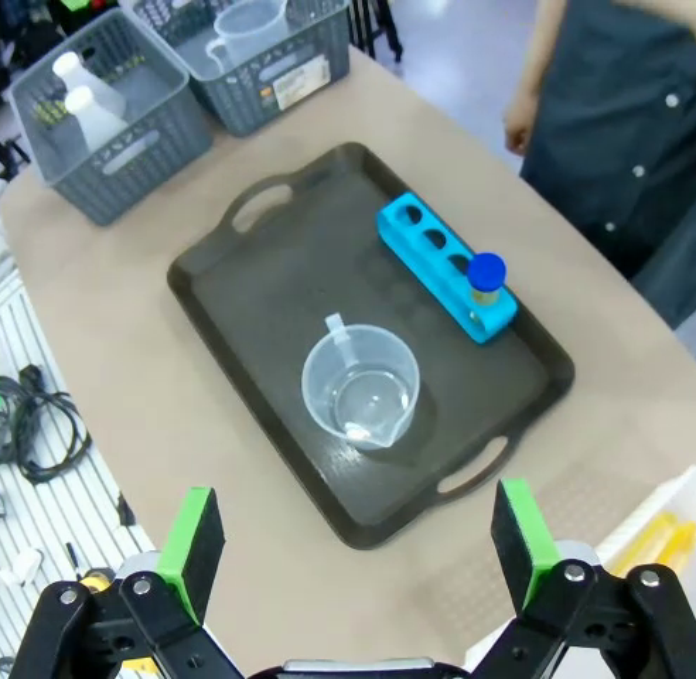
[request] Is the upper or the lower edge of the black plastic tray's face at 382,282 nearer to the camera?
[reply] Lower.
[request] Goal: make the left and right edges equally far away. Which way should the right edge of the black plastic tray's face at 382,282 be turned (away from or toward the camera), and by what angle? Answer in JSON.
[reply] {"turn": "away", "degrees": 4}
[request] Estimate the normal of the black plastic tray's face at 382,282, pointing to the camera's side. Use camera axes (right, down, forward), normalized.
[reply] x=-0.13, y=-0.31, z=-0.94
